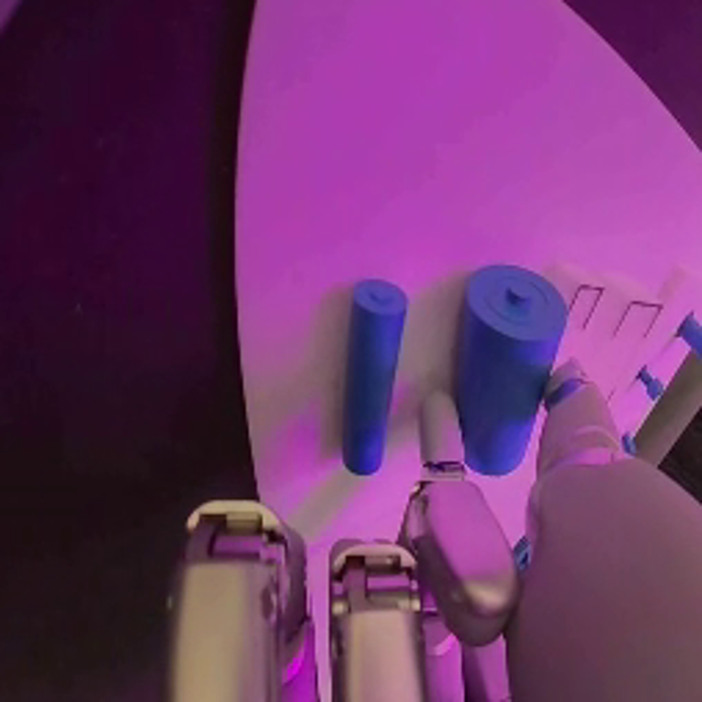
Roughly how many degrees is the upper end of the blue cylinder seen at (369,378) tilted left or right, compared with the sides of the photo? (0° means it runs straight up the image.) 8 deg right
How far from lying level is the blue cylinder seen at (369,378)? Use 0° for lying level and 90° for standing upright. 2 deg
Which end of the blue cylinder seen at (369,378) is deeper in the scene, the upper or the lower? Lower
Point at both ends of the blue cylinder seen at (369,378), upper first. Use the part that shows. (384,281) and (358,474)
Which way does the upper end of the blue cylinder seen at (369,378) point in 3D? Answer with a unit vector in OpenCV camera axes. [0.10, -0.82, -0.56]
